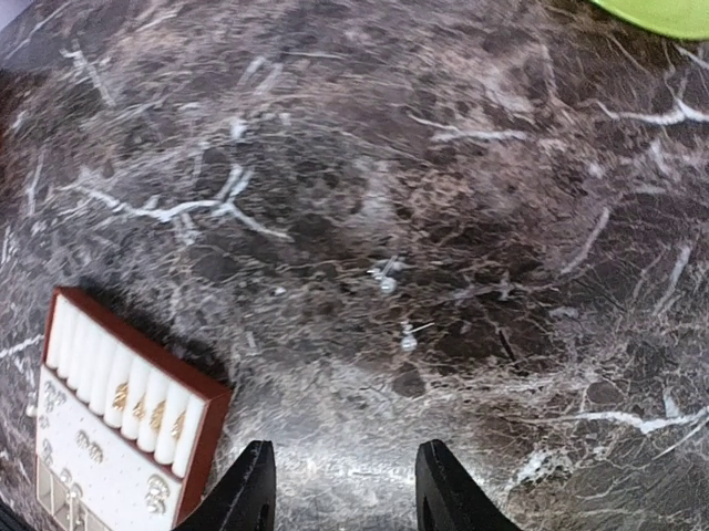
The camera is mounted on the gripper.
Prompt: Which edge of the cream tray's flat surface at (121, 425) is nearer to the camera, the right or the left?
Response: Right

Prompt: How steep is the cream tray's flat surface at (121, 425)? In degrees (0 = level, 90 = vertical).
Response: 1°

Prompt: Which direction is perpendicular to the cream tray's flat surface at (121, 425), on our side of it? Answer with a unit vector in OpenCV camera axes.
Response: x=-0.23, y=-0.09, z=-0.97

